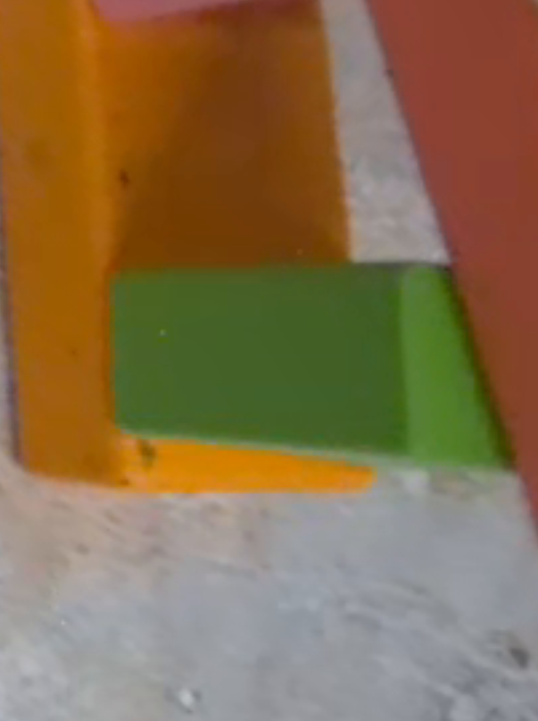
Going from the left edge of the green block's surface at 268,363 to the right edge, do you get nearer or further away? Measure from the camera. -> Nearer.
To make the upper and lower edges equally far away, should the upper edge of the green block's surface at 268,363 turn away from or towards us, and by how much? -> Turn it towards us by 1°.
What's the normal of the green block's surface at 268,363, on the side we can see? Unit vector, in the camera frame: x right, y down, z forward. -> [-0.71, -0.01, -0.70]
